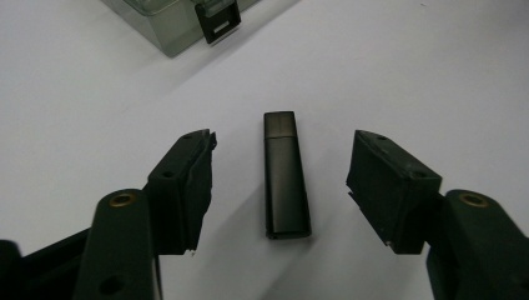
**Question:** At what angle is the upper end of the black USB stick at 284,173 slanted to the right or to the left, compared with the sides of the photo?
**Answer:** Left by 6°

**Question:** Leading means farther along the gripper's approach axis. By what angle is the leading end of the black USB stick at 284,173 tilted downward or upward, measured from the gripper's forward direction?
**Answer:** Up by 43°

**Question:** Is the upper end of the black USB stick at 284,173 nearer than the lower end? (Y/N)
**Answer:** N

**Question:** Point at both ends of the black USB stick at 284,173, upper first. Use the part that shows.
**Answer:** 277,111 and 291,238

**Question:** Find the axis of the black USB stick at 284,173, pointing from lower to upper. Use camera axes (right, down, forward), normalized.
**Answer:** (-0.07, -0.87, 0.49)

